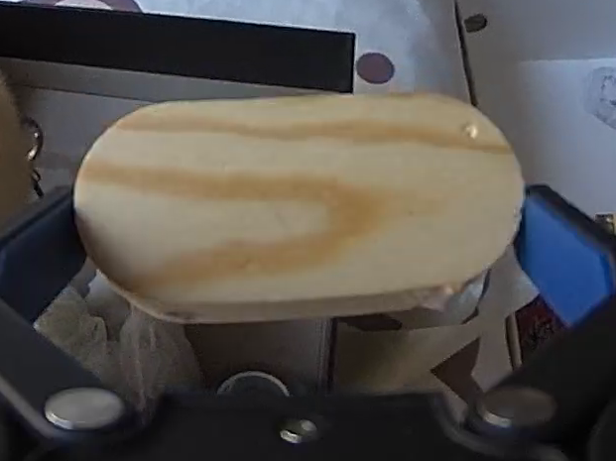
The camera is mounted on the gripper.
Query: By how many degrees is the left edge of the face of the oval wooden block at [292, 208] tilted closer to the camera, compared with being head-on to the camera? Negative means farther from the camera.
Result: 1
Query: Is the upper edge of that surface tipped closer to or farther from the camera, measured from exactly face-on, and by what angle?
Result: 16 degrees farther
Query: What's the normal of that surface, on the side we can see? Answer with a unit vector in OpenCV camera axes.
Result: [0.04, -0.26, -0.97]
